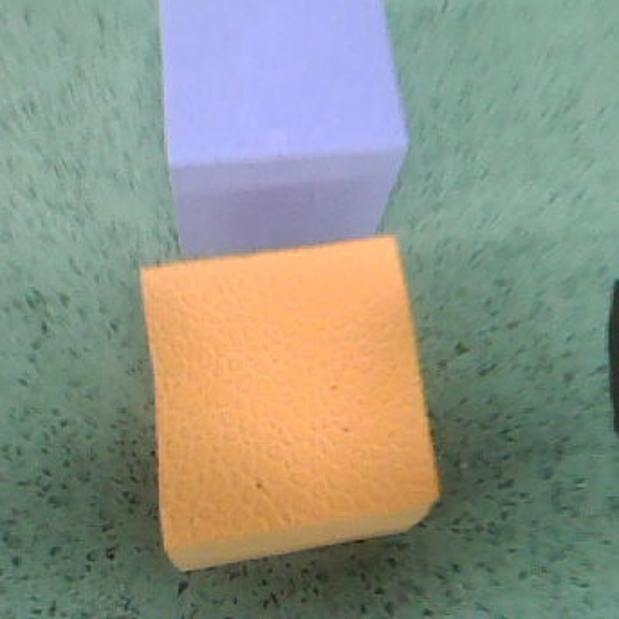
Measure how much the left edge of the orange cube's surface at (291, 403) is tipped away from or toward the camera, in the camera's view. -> 2° toward
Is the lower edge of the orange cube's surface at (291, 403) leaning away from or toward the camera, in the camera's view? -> toward
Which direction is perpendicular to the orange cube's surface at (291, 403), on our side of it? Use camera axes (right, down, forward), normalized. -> x=0.06, y=-0.31, z=-0.95
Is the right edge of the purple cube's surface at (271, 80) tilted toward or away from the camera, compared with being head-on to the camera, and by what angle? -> 1° away
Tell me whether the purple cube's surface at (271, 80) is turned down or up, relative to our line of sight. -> up
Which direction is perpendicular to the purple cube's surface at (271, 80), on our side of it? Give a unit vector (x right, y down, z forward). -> x=0.06, y=-0.27, z=-0.96
